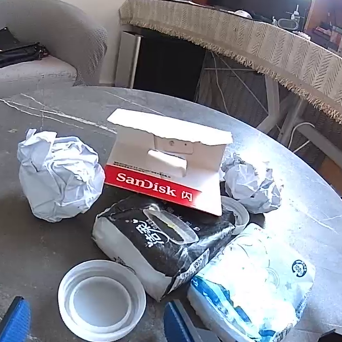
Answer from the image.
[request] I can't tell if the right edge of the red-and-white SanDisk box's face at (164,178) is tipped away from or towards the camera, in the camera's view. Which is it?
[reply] Away
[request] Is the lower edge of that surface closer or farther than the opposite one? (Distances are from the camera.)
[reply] Closer
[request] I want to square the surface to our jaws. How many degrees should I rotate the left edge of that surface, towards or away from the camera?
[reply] Turn it 5° away from the camera
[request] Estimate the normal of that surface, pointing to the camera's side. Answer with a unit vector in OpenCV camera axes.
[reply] [0.29, -0.78, -0.56]
